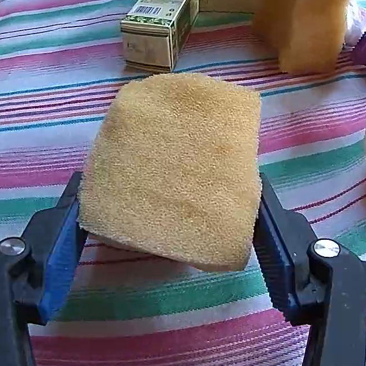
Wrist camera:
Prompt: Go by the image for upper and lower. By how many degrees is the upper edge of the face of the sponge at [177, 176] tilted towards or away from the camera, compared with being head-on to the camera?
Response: 26° away from the camera

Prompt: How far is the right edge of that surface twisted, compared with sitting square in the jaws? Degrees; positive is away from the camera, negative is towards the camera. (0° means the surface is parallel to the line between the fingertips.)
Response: -7

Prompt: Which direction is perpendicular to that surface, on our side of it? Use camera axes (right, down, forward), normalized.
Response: (-0.08, -0.42, -0.90)

